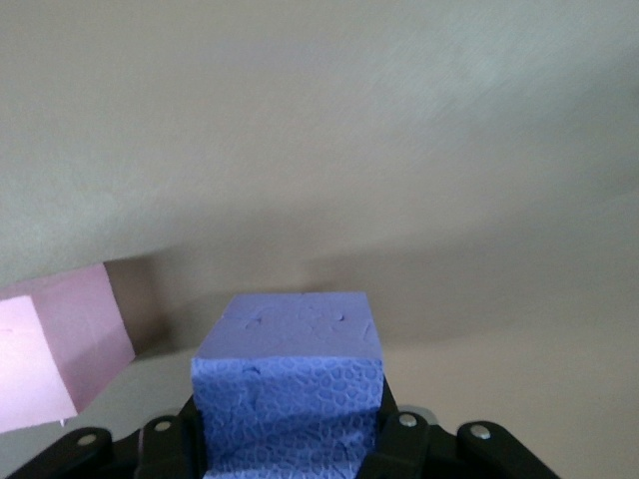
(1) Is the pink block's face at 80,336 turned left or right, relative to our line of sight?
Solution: Right
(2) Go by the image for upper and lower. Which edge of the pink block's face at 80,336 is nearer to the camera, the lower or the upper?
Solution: Lower
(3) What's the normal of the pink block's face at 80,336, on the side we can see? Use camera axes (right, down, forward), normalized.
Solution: x=0.98, y=-0.19, z=-0.04
